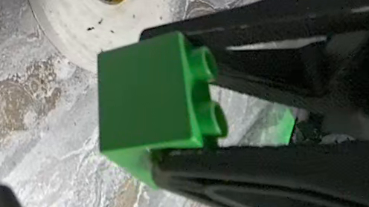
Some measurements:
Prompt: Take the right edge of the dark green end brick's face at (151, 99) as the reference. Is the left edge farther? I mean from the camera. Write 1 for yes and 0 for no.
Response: 1

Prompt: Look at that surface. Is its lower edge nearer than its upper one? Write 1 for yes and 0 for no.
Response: 1

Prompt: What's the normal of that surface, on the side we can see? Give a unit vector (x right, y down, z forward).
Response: x=-0.43, y=-0.34, z=-0.84

